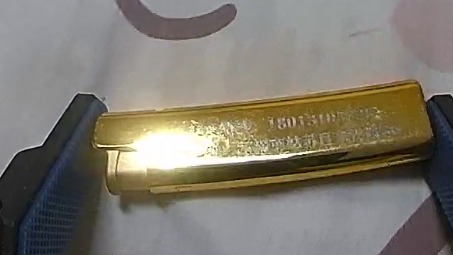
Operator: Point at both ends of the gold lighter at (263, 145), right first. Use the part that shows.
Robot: (430, 113) and (94, 162)
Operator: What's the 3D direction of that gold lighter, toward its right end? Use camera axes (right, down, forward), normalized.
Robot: (0.99, -0.13, -0.06)
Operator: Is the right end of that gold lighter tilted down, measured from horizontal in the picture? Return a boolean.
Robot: False
